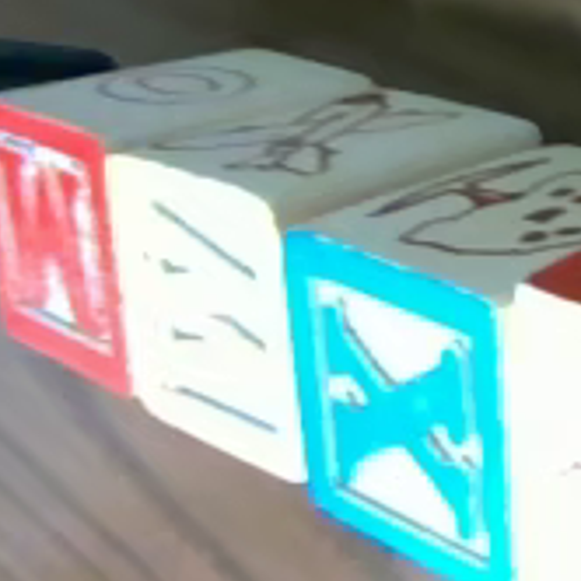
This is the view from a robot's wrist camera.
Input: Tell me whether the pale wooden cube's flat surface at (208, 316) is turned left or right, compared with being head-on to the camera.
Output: Left
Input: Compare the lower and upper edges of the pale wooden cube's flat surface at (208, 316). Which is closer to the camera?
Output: The upper edge
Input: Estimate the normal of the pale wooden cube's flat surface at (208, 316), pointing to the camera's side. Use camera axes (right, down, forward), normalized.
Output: (-0.85, 0.29, -0.44)
